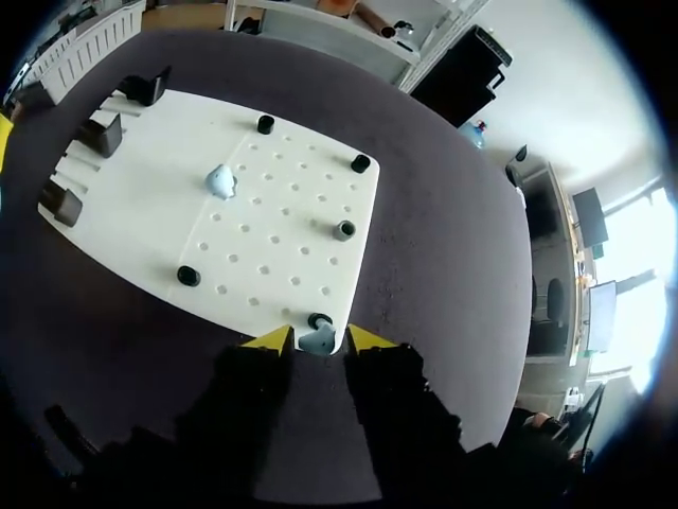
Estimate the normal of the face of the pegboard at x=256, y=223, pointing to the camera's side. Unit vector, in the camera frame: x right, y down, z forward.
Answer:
[0.39, -0.21, -0.90]
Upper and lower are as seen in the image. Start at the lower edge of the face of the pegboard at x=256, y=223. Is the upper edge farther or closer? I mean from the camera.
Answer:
Farther.
